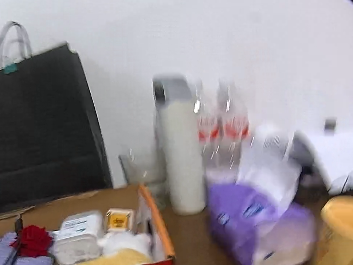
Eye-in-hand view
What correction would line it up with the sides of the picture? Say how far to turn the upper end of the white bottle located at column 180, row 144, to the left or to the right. turn it right by 8°
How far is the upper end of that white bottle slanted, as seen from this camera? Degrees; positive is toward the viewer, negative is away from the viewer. 12
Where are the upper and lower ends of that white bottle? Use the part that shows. column 167, row 75 and column 188, row 214
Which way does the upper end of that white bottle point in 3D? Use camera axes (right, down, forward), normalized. x=-0.13, y=-0.98, z=-0.14
